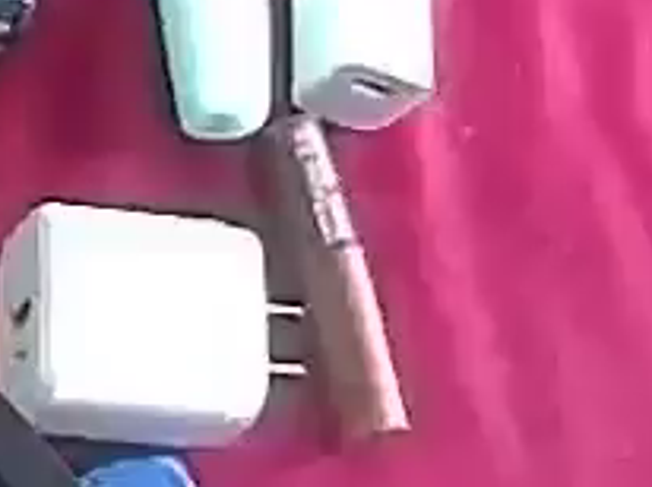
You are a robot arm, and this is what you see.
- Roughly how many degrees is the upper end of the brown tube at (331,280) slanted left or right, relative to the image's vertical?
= left by 16 degrees
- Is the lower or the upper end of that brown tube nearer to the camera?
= lower
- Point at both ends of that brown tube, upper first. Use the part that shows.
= (280,117) and (376,444)
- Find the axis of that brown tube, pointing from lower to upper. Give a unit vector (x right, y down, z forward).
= x=-0.33, y=-0.93, z=0.17
